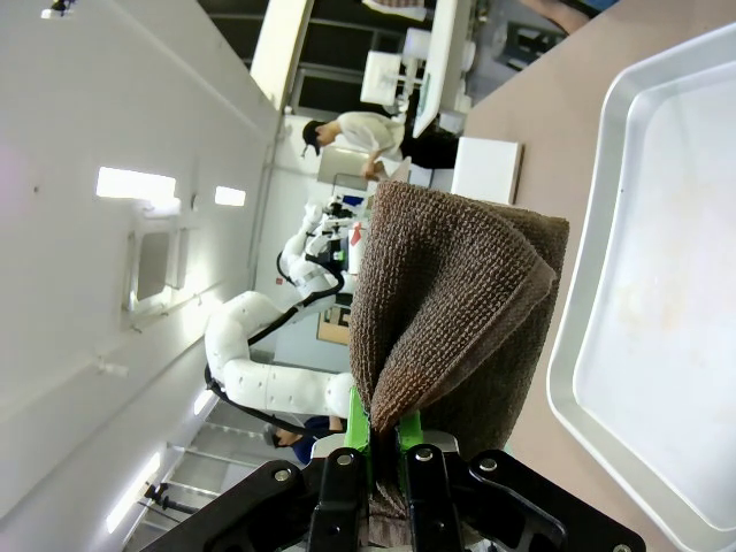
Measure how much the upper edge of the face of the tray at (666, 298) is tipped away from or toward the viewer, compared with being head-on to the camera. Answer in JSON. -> {"direction": "away", "degrees": 13}
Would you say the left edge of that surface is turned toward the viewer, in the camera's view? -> no
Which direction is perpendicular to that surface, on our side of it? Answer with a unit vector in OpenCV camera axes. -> (-0.98, -0.17, -0.08)
